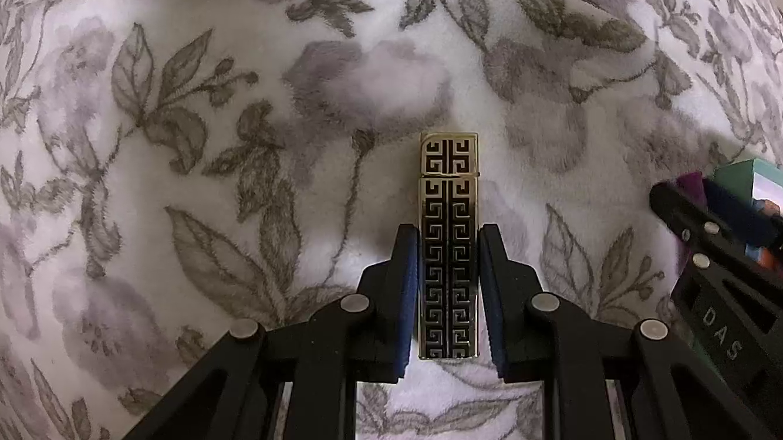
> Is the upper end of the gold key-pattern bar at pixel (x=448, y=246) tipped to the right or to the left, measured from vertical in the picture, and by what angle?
0 degrees
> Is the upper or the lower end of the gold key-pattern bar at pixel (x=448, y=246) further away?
the lower end
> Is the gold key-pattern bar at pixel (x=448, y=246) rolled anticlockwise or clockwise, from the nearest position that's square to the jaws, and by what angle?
0 degrees
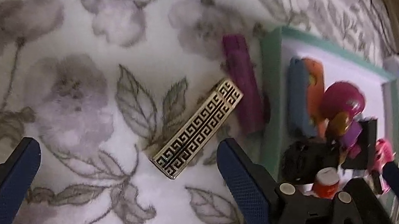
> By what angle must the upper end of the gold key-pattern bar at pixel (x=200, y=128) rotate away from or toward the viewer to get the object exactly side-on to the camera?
turn it toward the viewer by 19 degrees
